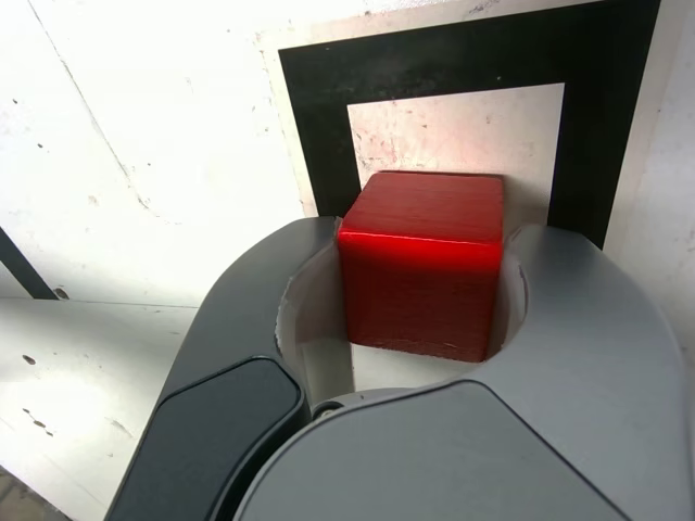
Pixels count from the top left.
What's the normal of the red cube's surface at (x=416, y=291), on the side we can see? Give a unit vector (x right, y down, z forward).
[-0.27, 0.50, -0.82]
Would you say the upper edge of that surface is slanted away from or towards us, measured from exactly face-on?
towards
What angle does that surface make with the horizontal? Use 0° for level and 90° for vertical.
8°
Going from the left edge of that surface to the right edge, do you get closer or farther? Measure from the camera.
closer
